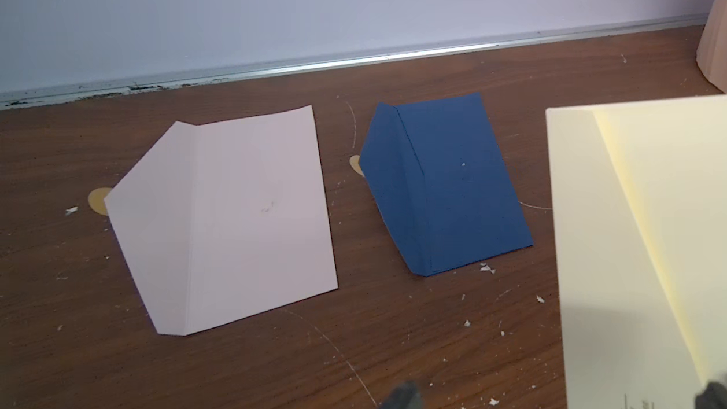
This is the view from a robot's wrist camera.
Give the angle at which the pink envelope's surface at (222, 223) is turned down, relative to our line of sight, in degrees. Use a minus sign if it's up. -35
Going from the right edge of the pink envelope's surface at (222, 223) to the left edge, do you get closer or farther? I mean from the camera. farther
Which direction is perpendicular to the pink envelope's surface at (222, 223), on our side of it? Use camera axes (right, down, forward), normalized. x=-0.19, y=-0.54, z=-0.82
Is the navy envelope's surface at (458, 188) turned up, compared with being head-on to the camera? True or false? true
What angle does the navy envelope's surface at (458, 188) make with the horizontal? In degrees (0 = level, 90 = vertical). 1 degree
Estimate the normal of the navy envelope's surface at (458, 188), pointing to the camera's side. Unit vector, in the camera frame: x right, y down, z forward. x=-0.18, y=-0.54, z=-0.83
